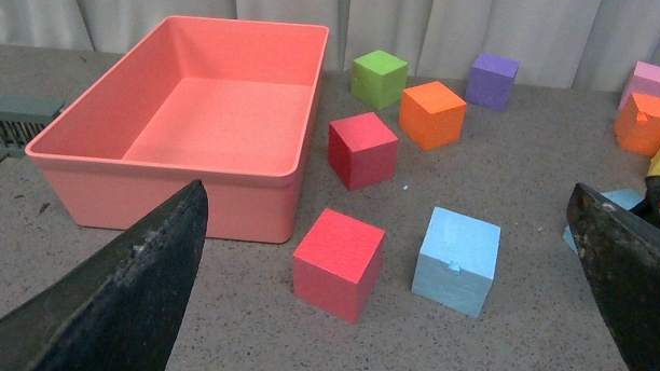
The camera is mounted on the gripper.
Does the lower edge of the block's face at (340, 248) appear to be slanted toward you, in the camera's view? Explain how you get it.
Normal (right, down, forward): x=0.03, y=-0.72, z=-0.70
Result: Yes.

